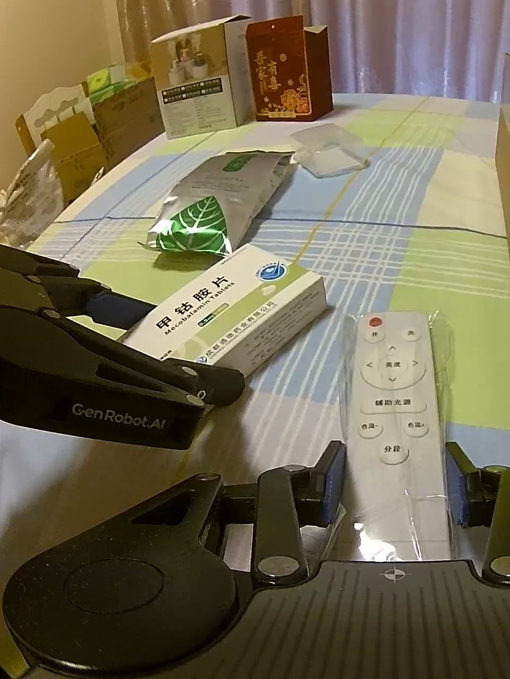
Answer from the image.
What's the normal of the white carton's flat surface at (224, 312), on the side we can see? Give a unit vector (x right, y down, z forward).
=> x=-0.24, y=-0.67, z=-0.70
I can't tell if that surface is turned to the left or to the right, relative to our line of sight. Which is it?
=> to the left
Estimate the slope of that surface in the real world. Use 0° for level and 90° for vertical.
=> 1 degree
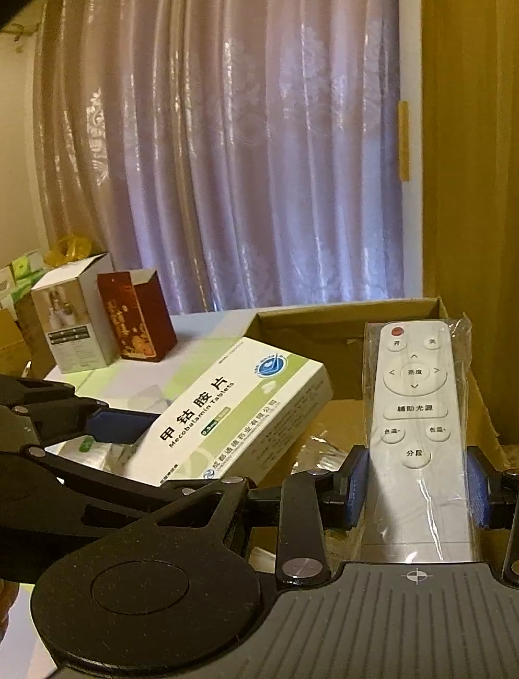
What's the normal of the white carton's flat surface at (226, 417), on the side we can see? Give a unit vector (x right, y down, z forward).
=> x=-0.35, y=-0.77, z=-0.54
